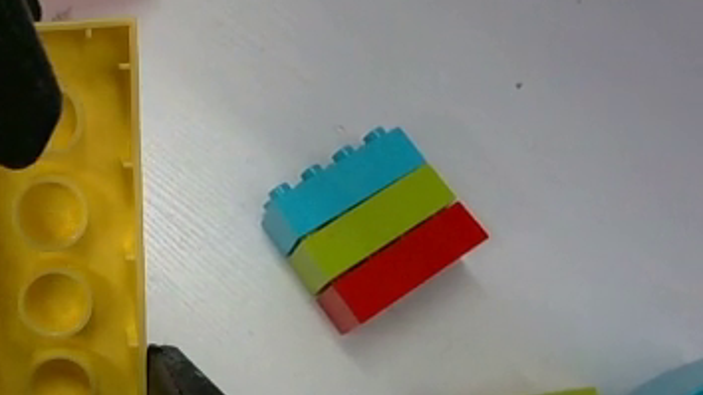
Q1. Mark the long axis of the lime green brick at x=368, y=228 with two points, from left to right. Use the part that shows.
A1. x=298, y=274 and x=443, y=180

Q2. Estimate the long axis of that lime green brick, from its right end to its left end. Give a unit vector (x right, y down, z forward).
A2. x=-0.77, y=0.52, z=-0.38

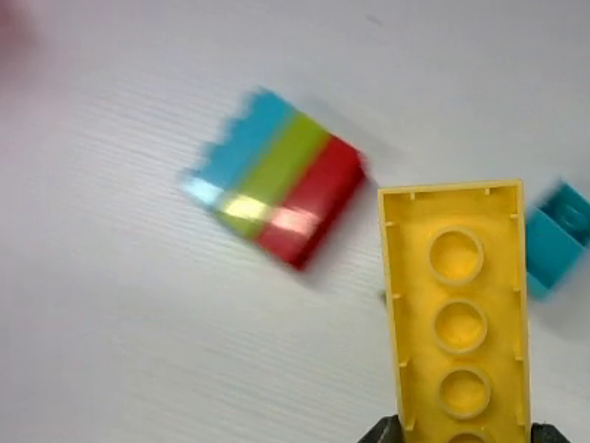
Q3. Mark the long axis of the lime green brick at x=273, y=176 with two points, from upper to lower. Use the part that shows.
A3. x=317, y=123 and x=230, y=228

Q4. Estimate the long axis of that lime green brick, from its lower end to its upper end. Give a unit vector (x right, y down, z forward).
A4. x=0.63, y=-0.78, z=0.09

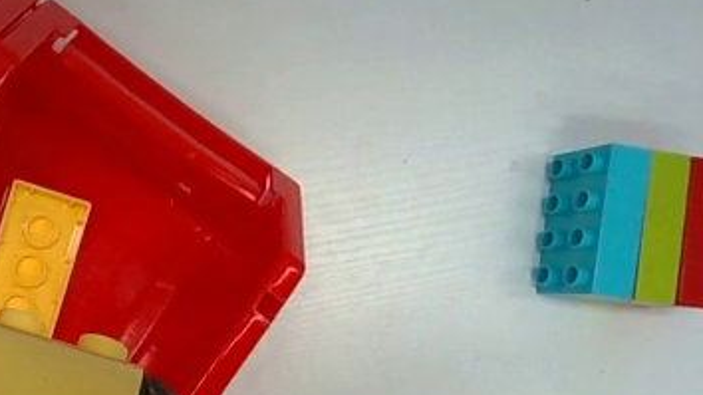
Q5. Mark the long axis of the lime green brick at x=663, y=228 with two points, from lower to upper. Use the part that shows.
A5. x=655, y=303 and x=671, y=151

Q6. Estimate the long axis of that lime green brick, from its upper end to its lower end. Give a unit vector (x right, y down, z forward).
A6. x=-0.07, y=0.99, z=-0.15

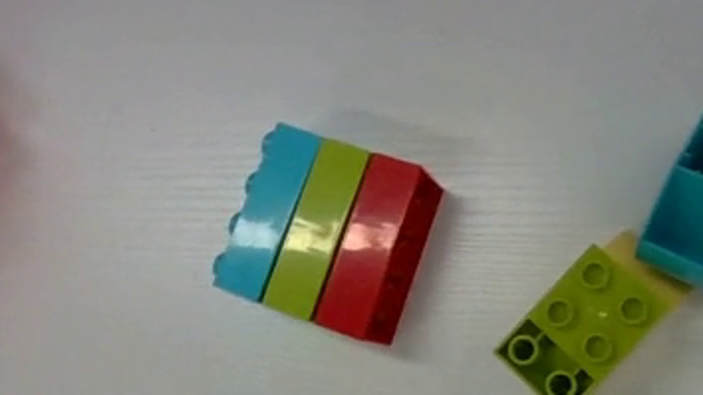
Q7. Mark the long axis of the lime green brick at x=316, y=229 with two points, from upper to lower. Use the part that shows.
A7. x=346, y=143 and x=286, y=313

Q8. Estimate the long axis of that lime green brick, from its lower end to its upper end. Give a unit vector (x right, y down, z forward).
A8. x=0.33, y=-0.94, z=0.12

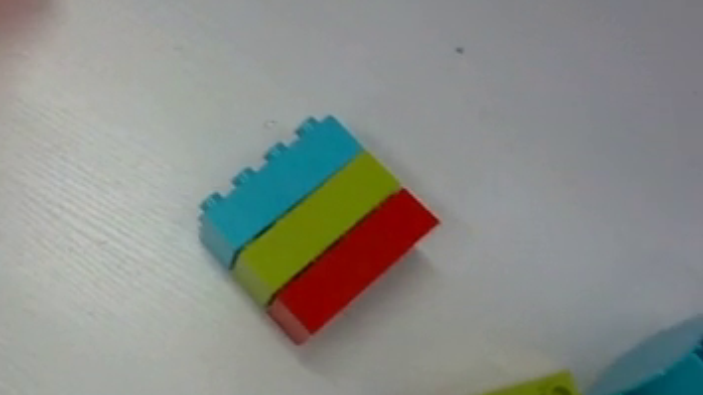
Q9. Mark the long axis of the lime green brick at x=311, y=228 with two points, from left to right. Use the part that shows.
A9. x=241, y=285 and x=385, y=167

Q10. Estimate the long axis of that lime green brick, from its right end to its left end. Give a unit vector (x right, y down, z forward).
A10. x=-0.70, y=0.60, z=-0.37

